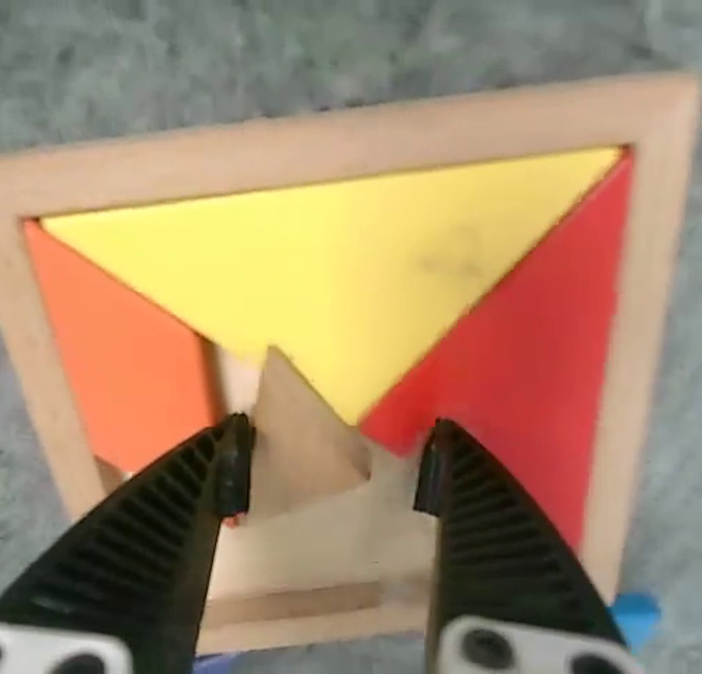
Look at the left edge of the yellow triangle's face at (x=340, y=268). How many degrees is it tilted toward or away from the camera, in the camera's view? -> 9 degrees toward
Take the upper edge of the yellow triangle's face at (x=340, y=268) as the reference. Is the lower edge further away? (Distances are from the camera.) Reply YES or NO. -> YES
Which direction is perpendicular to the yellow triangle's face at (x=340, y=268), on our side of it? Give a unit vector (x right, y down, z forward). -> [0.16, 0.44, -0.88]
